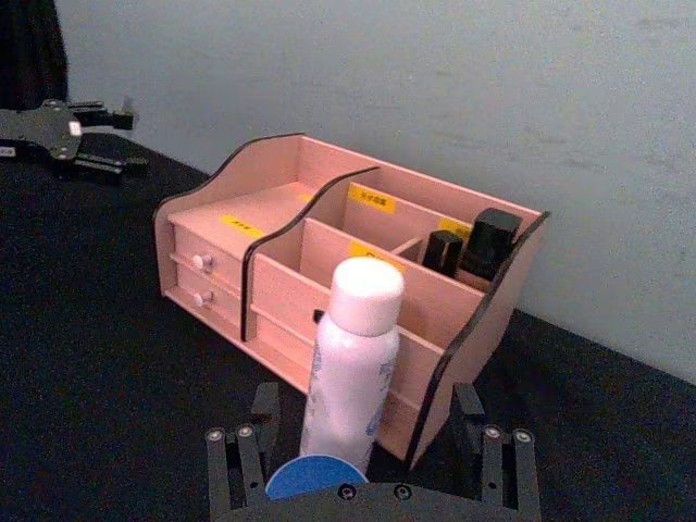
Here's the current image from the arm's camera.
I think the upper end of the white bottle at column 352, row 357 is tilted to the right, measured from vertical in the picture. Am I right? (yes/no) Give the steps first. Ends: upper column 369, row 257; lower column 334, row 467
Result: yes
